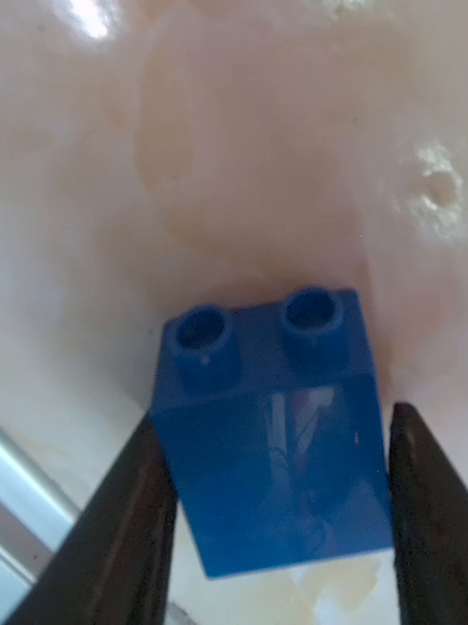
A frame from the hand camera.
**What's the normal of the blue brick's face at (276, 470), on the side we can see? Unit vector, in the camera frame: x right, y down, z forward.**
[-0.02, 0.62, -0.79]

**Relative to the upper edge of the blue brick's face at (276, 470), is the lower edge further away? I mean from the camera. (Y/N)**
Y

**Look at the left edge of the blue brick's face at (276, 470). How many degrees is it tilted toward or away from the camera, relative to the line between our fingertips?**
2 degrees toward the camera

